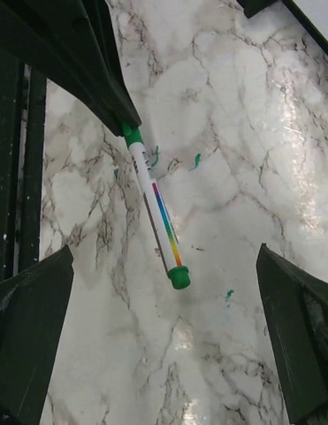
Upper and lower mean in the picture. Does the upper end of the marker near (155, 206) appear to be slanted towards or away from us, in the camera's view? Away.
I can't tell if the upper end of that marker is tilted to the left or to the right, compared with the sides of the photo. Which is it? Left.
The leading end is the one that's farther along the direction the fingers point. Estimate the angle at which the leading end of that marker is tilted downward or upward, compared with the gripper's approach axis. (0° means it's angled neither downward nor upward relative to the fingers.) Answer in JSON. {"direction": "up", "degrees": 4}
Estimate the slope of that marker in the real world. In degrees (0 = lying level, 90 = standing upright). 16°.
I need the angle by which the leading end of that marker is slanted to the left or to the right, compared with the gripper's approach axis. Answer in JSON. {"direction": "left", "degrees": 16}
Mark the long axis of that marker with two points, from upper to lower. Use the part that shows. (127, 122) and (182, 288)
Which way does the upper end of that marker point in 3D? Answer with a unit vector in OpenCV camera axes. [-0.26, -0.77, 0.58]
